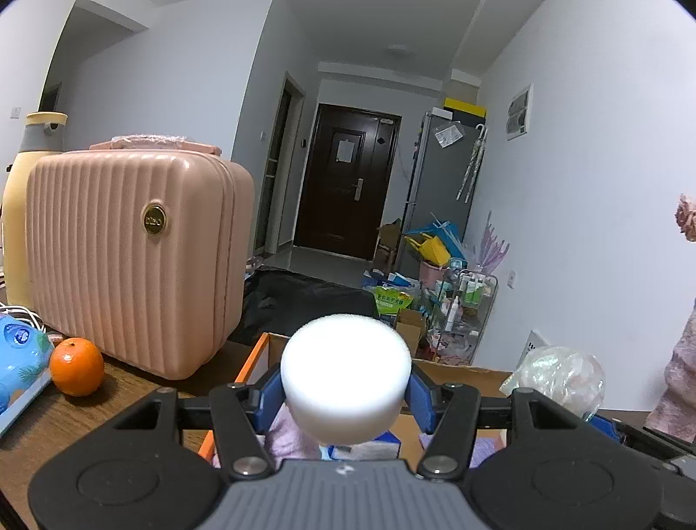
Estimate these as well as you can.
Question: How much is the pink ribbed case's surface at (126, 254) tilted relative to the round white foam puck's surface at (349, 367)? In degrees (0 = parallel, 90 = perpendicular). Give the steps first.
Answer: Normal (right, down, forward): [-0.06, 0.22, -0.97]
Other normal: [0.03, -0.78, -0.62]
Result: 64 deg

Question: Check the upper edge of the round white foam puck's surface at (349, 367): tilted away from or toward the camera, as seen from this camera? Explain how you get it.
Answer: Normal (right, down, forward): [0.03, -0.78, -0.62]
Result: away

